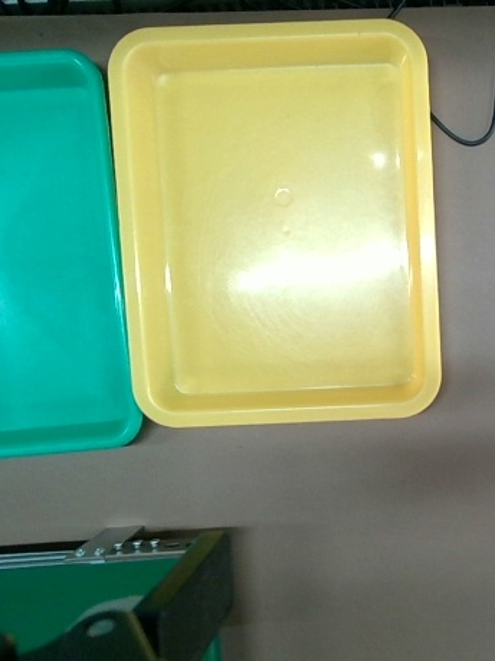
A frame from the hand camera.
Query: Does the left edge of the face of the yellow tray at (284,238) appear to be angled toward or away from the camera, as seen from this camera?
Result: away
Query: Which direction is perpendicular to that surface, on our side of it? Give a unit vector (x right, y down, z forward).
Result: [-0.29, 0.04, -0.96]
